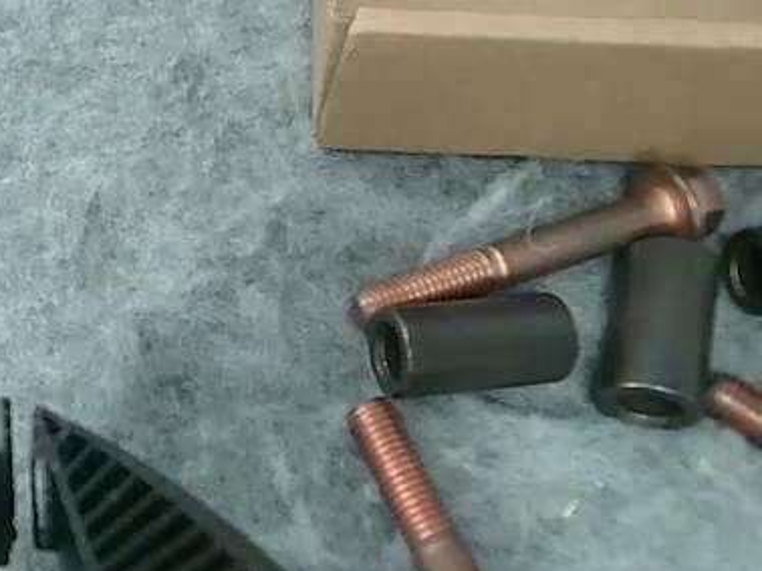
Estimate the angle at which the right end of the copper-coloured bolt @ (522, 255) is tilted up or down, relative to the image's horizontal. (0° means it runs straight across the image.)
Up by 19°

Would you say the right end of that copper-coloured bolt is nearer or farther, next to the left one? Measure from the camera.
Farther

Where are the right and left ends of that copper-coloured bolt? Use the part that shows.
(719, 188) and (352, 312)

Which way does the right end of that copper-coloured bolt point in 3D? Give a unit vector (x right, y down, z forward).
[0.91, -0.32, 0.28]

